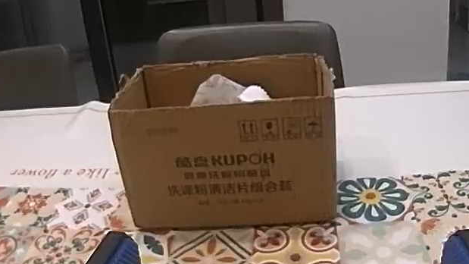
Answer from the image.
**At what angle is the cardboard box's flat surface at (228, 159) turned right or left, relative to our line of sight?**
left by 7°

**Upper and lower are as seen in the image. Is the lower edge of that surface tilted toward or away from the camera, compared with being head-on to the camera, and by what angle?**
away from the camera by 31°

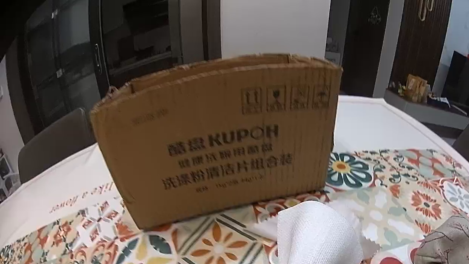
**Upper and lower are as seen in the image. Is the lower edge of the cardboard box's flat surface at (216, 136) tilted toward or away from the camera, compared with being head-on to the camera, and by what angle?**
away from the camera by 24°

